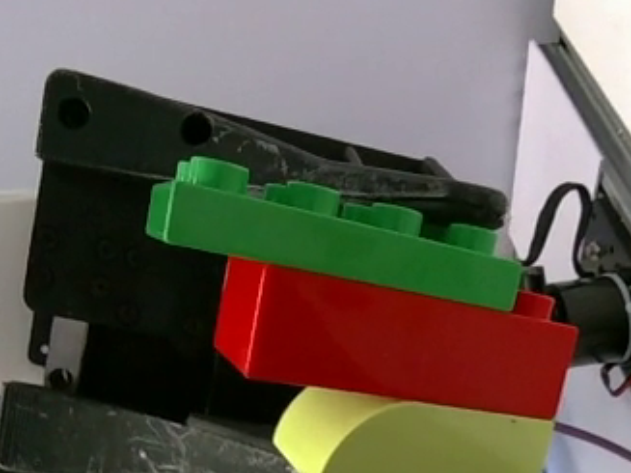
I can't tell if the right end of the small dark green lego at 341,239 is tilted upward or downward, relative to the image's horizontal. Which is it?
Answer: Down.
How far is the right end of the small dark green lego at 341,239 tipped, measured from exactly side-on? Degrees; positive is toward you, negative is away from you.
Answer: -18
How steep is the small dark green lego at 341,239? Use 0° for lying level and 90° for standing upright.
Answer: 67 degrees.
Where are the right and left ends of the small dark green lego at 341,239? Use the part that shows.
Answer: 520,281 and 151,194
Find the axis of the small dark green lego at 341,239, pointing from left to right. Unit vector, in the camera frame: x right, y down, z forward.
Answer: (0.94, 0.20, 0.26)
